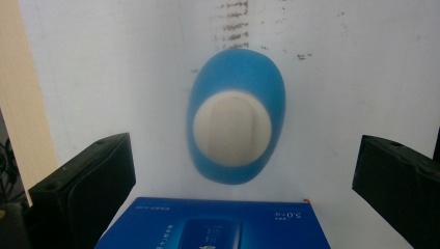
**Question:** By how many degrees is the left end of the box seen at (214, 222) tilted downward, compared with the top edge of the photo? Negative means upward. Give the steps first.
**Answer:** Ends: left (101, 219); right (325, 223)
Result: -1

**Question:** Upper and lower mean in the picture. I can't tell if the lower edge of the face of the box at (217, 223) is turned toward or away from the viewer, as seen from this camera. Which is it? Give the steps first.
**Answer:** Normal (right, down, forward): (-0.02, -0.97, -0.23)
Result: Toward the viewer.

